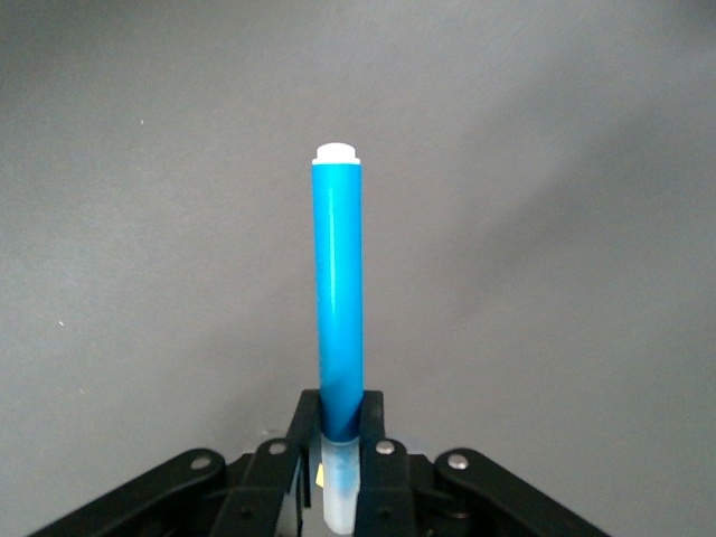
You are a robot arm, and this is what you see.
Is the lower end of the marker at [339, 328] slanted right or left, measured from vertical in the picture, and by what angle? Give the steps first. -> Ends: lower [341, 534]; upper [337, 143]
Result: 1 deg right.
